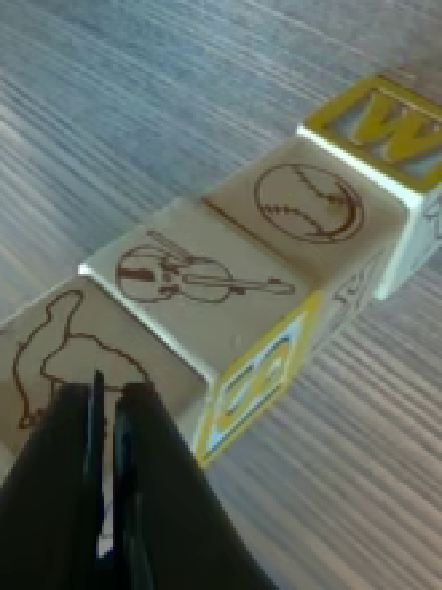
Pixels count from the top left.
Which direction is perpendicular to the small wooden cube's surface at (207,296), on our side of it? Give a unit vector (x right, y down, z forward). (0.17, -0.63, -0.76)
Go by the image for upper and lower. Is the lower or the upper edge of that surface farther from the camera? the upper edge
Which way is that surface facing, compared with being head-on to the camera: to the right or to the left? to the right
